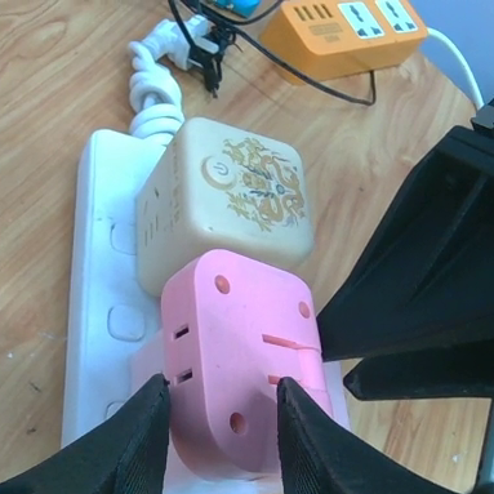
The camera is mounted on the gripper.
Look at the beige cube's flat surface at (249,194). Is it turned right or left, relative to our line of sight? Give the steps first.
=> Normal (right, down, forward): [0.49, -0.46, -0.74]
Result: right
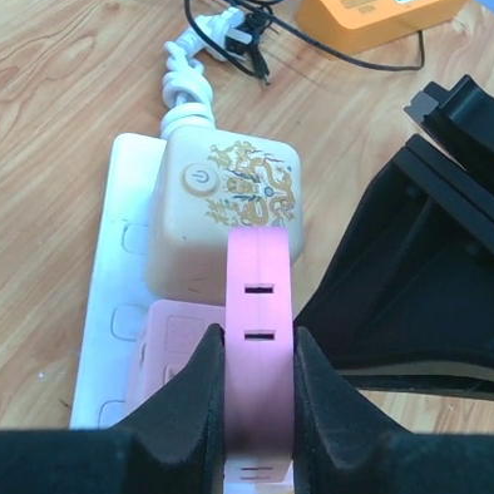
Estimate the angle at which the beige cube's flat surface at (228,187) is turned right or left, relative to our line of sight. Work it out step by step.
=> Normal (right, down, forward): [0.27, -0.40, -0.87]
Result: 16 deg right
